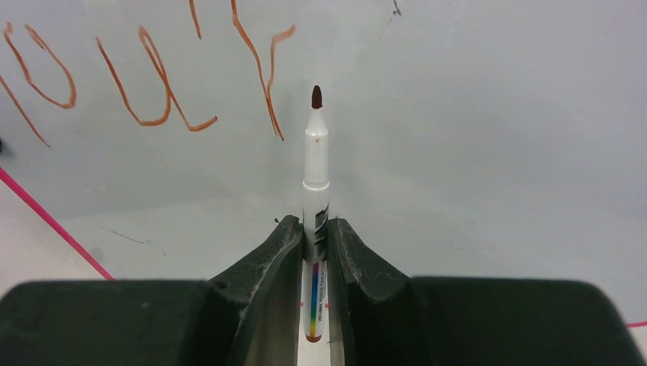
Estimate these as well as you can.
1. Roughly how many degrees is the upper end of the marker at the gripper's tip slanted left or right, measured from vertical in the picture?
Right by 1 degree
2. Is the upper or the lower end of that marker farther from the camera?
Lower
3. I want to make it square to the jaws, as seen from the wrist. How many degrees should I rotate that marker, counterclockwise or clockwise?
Turn it counterclockwise by 1 degree
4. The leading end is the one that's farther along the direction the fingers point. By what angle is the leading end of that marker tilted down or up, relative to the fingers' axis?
Up by 67 degrees
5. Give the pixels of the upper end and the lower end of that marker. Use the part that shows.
[317, 85] and [313, 341]
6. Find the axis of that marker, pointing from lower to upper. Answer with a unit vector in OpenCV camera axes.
(0.02, -0.89, -0.45)
